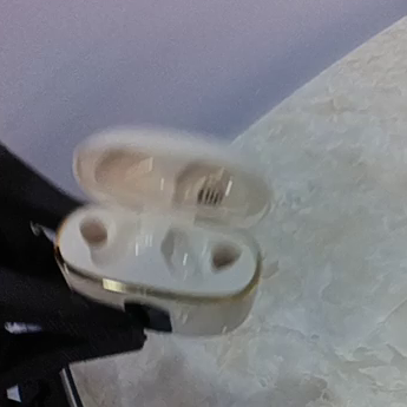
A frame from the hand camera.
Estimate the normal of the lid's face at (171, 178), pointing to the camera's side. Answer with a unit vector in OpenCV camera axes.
(-0.20, 0.59, -0.78)
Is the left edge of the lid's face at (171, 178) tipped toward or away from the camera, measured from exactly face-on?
away from the camera
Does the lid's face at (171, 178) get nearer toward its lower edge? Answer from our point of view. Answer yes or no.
no
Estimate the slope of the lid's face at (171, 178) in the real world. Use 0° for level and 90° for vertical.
74°
